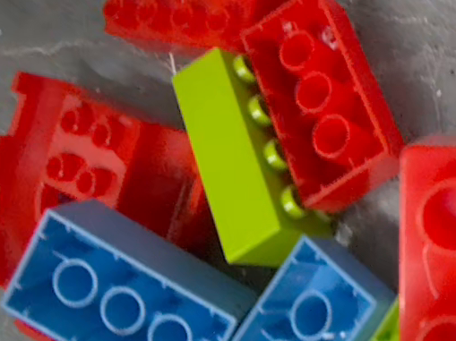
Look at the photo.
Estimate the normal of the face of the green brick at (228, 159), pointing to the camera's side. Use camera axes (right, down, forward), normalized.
(-0.62, -0.18, -0.77)
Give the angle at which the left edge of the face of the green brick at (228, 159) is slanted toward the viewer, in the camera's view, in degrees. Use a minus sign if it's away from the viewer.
-39
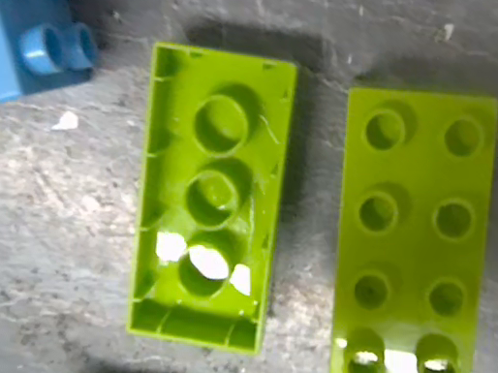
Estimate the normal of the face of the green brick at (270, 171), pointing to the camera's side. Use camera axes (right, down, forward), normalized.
(-0.18, 0.25, -0.95)
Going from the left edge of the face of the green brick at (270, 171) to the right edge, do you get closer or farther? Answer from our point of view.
Closer
